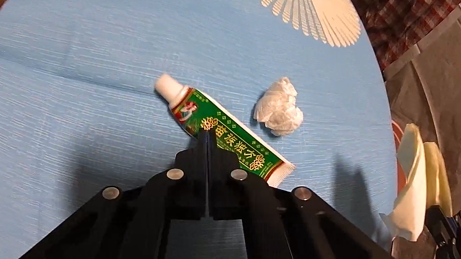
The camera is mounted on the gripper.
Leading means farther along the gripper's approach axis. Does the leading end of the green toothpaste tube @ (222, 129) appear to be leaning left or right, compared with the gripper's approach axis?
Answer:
Left.
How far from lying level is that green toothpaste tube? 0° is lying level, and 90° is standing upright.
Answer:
3°.
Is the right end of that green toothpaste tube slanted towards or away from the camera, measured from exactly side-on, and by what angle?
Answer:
Away by 6°.
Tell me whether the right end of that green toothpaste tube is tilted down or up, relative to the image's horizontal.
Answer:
Down.
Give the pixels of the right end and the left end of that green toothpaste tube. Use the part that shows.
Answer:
(288, 177) and (158, 79)
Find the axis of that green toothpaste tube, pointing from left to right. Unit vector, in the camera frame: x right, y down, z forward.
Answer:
x=0.79, y=0.60, z=0.11
